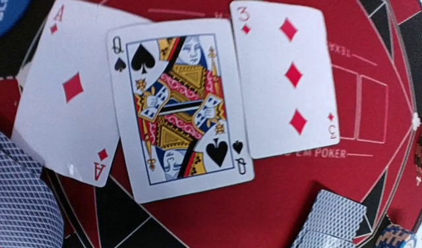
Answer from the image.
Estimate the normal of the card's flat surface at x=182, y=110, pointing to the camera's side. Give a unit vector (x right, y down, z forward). x=0.21, y=0.02, z=-0.98
